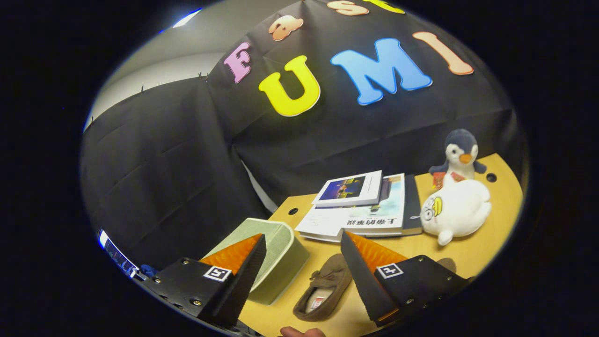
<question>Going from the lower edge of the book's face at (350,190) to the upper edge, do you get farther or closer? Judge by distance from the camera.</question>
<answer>farther</answer>
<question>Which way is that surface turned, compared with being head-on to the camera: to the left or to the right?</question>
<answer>to the left</answer>
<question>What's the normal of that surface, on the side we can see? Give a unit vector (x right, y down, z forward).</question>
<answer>x=-0.50, y=-0.83, z=-0.27</answer>
